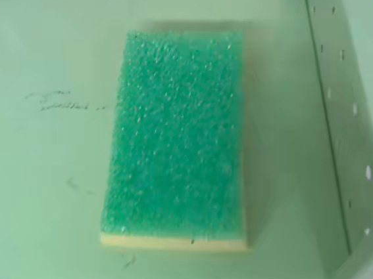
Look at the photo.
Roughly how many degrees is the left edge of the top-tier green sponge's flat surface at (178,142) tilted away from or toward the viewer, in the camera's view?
away by 4 degrees

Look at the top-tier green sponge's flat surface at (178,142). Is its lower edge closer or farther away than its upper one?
closer

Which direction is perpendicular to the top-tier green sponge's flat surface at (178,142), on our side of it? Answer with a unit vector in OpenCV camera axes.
(-0.05, -0.50, -0.87)

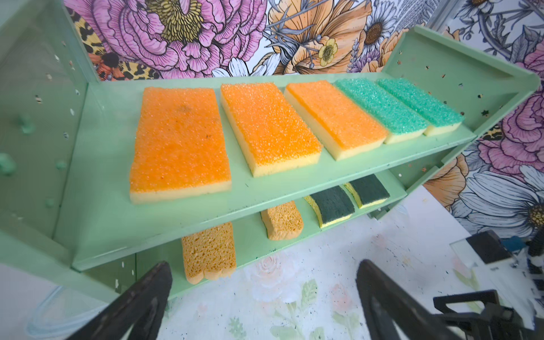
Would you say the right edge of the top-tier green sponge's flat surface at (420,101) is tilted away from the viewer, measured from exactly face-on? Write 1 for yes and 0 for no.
1

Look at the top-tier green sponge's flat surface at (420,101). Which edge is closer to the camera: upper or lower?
lower

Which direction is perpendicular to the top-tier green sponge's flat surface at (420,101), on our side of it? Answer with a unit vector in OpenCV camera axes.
(0.17, -0.64, -0.75)

